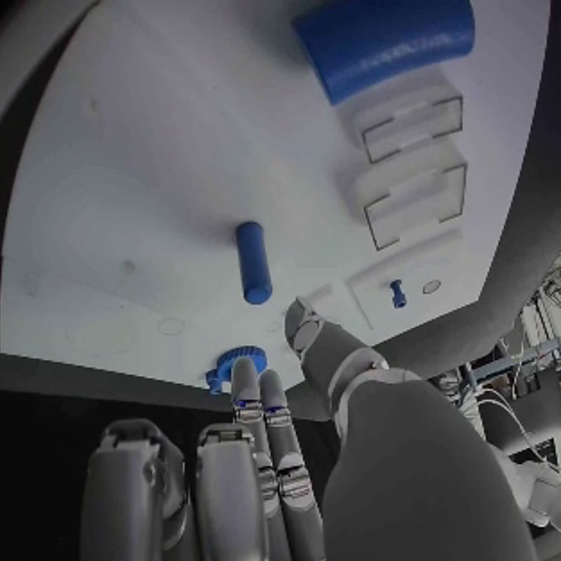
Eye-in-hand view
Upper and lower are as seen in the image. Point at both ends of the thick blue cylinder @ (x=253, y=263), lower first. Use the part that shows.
(x=260, y=304) and (x=247, y=222)
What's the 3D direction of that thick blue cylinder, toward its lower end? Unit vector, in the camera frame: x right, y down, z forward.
[0.19, 0.75, -0.63]
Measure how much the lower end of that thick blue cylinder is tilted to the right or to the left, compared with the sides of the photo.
8° right
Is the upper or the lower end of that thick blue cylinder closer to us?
lower
